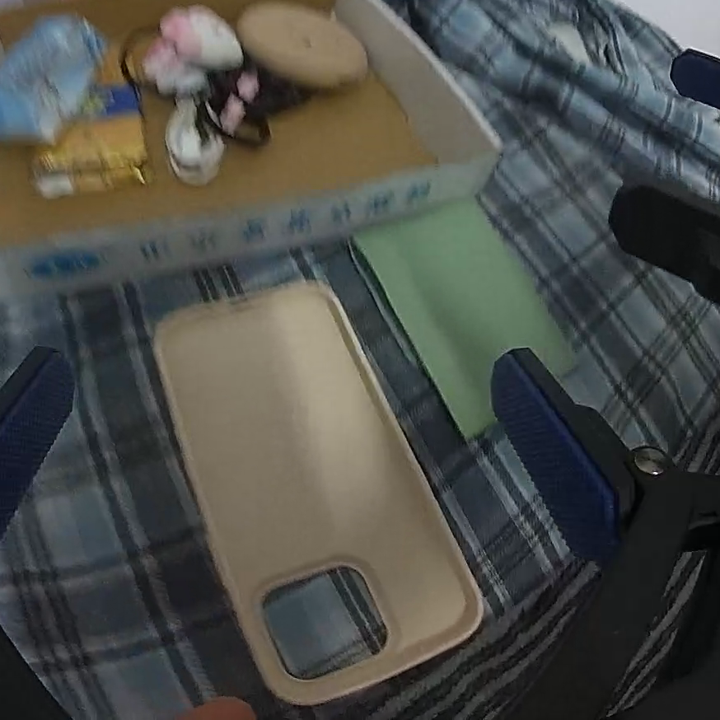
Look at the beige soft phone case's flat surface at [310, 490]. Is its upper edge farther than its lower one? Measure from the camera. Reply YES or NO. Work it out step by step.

Normal (right, down, forward): [0.18, -0.40, -0.90]
Result: YES

